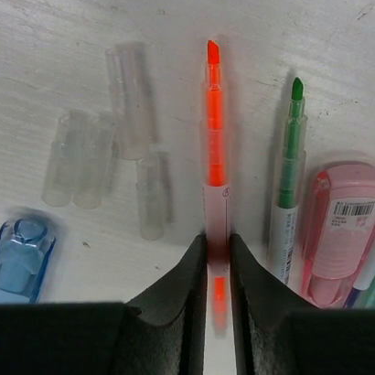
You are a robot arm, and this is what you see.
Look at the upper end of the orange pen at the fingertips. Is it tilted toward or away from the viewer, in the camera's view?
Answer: toward the viewer
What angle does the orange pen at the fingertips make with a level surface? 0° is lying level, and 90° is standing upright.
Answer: 2°
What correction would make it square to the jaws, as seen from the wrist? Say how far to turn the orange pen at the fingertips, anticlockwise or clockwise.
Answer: turn it clockwise by 1°
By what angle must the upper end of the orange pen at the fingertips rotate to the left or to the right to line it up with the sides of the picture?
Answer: turn it to the right by 1°
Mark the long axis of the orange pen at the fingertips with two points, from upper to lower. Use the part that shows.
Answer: 213,40 and 220,328
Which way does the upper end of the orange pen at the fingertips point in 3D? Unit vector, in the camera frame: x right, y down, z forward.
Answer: (-0.07, -0.82, -0.57)
